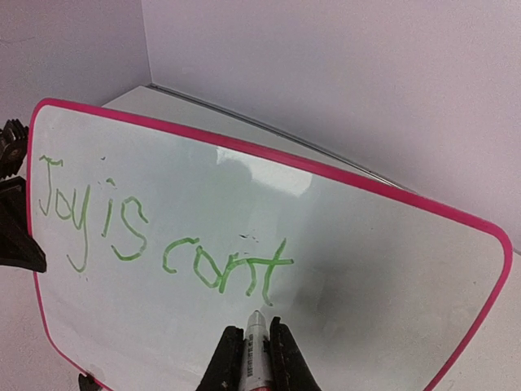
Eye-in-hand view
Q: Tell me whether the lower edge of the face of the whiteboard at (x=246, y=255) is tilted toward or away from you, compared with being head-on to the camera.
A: away
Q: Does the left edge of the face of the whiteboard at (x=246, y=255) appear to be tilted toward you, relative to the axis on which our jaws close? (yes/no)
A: no
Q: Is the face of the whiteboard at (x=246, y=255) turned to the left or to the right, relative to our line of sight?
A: left
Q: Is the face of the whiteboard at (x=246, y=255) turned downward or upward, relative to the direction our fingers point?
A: up
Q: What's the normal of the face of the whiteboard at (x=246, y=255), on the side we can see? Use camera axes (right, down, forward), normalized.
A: (-0.24, 0.17, -0.96)
